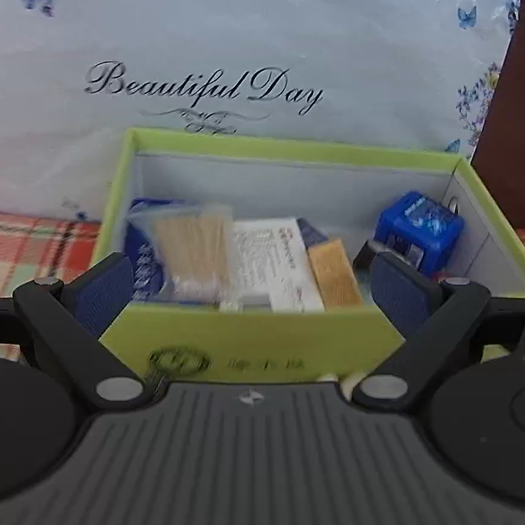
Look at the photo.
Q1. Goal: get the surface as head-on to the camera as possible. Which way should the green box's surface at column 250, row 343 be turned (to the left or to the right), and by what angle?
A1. turn it left by 5°

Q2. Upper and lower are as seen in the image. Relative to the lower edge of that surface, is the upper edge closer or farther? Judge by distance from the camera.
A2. closer

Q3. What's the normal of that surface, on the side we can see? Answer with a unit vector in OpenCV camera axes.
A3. (0.07, 0.76, -0.65)

